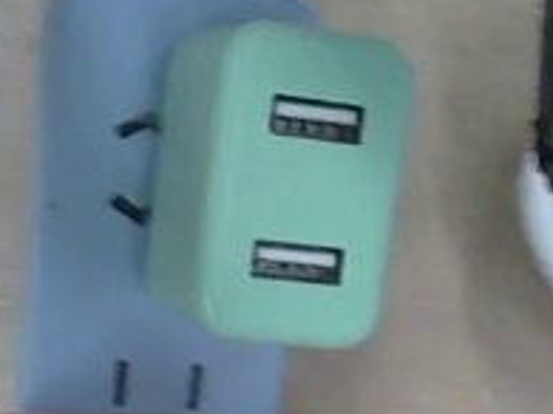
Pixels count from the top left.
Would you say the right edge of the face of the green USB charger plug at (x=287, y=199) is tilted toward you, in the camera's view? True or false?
false
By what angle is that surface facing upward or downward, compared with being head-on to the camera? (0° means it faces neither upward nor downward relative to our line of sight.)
2 degrees downward
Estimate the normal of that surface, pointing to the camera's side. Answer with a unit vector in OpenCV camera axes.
(0.27, 0.04, -0.96)
